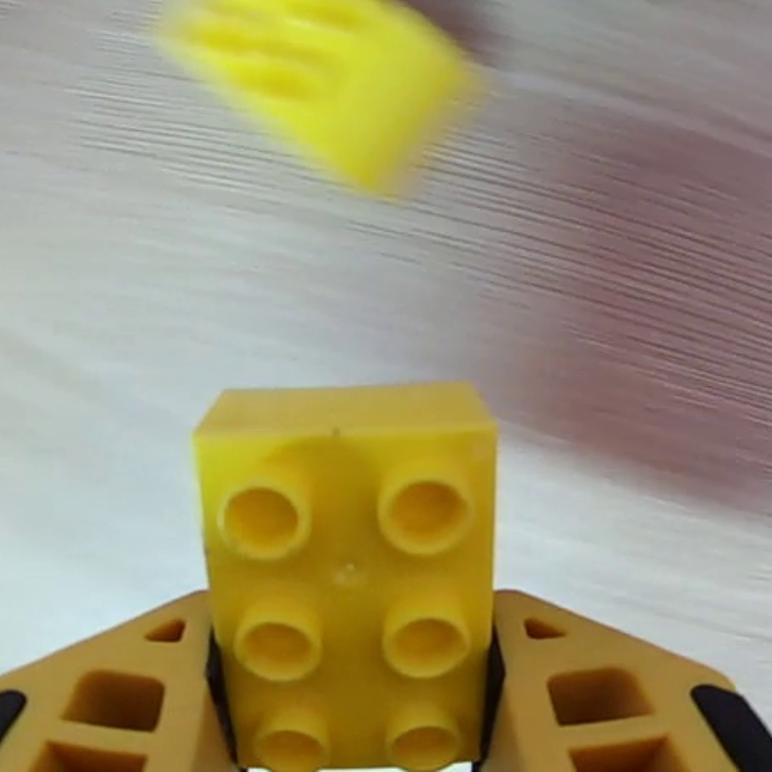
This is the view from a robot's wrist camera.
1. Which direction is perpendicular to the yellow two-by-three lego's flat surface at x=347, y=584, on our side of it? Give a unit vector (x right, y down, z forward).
(0.05, 0.17, -0.98)
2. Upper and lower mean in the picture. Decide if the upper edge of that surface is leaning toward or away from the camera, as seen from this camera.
toward
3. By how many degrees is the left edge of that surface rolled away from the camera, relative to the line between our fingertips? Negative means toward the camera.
0
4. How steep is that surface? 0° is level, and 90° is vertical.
20°
